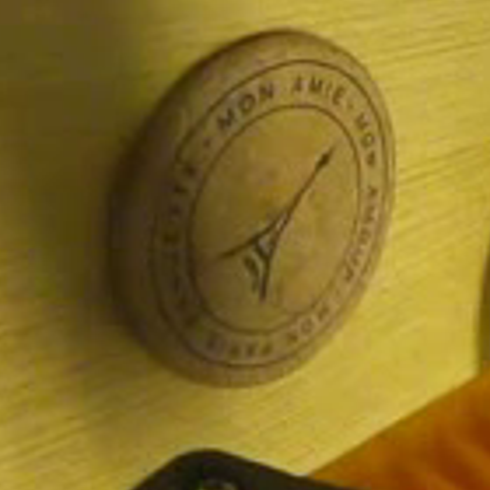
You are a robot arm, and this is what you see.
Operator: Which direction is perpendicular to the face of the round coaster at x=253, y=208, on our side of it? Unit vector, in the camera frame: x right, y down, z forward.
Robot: [0.73, 0.28, -0.63]
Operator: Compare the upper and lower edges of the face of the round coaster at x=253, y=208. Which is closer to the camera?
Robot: upper
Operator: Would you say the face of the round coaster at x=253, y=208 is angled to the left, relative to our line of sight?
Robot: no
